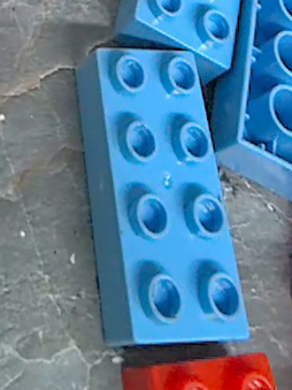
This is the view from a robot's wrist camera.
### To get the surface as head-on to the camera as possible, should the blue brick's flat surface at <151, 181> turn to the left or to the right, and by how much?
Turn it to the left by 24°

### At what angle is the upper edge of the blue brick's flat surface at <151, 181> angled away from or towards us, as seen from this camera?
Away from us by 14°

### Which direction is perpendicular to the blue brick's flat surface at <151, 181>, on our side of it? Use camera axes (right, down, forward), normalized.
(0.39, -0.21, -0.90)

